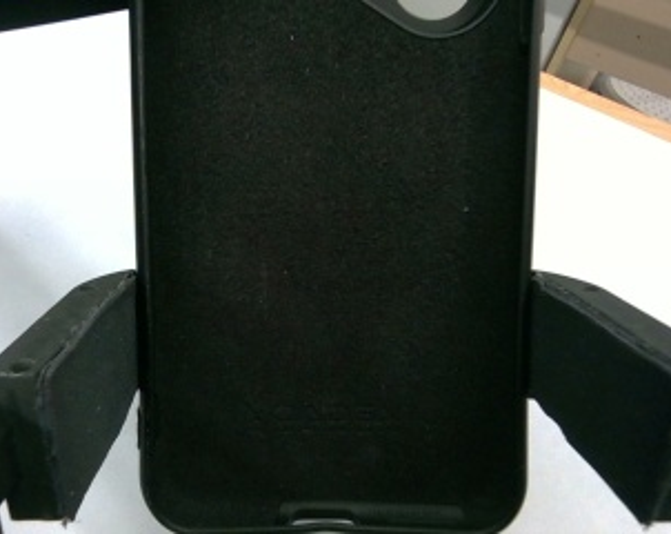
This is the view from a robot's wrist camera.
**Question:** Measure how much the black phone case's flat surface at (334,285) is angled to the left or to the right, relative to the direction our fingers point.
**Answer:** Left by 1 degree.

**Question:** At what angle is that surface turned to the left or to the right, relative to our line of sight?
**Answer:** Right by 5 degrees.

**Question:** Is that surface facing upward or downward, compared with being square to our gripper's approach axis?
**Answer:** Up.

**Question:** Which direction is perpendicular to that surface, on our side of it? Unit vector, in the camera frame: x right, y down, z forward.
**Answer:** x=0.09, y=-0.12, z=-0.99

